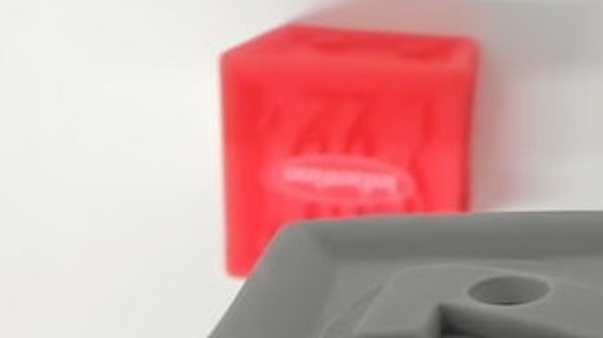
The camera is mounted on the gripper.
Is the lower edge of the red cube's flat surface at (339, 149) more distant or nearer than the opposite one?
more distant
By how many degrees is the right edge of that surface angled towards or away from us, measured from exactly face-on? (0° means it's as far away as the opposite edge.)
towards by 12°
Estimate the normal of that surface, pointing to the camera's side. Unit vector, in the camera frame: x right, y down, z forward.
[-0.24, 0.21, -0.95]
